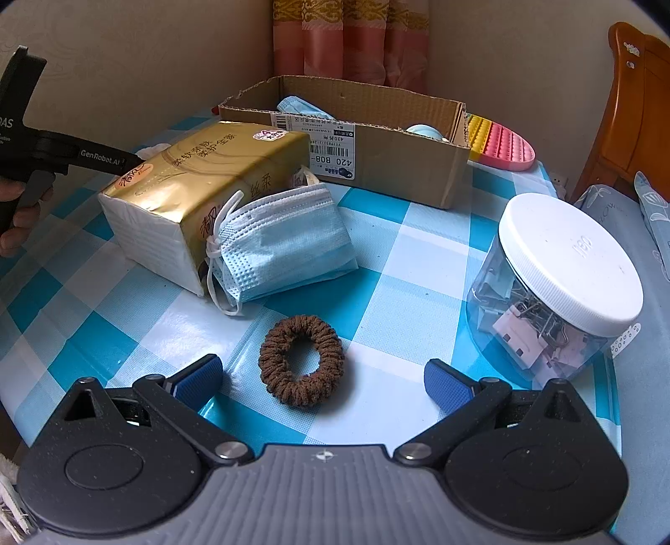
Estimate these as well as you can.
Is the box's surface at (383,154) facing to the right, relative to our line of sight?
Nope.
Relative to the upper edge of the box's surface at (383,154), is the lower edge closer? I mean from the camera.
Nope.
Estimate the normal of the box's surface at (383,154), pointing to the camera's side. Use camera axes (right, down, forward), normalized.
x=-0.31, y=0.72, z=-0.63
